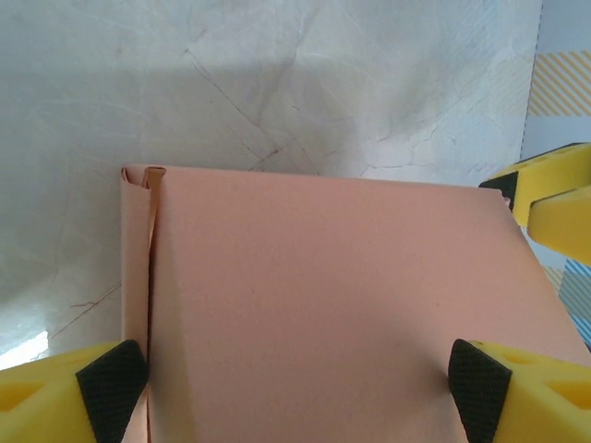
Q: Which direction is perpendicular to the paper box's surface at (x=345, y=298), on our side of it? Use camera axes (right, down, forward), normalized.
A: x=0.43, y=-0.51, z=-0.75
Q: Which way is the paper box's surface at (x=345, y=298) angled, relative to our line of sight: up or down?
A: Up
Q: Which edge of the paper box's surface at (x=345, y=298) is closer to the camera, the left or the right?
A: Left
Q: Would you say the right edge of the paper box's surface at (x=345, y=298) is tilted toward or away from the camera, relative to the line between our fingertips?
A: Away
